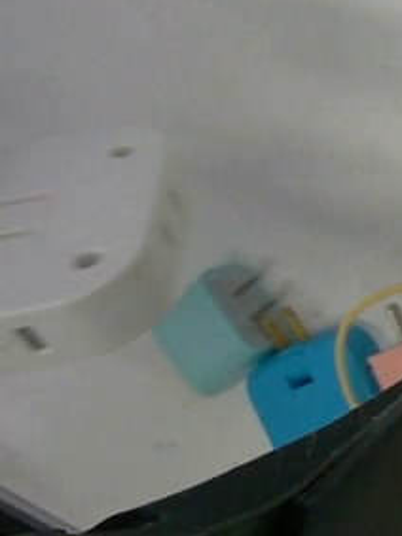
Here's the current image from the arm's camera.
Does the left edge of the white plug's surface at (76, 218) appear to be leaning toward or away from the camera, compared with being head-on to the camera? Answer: Away from the camera
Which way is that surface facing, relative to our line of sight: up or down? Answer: Up
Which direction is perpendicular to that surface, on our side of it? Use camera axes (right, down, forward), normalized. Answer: (-0.37, -0.71, -0.60)
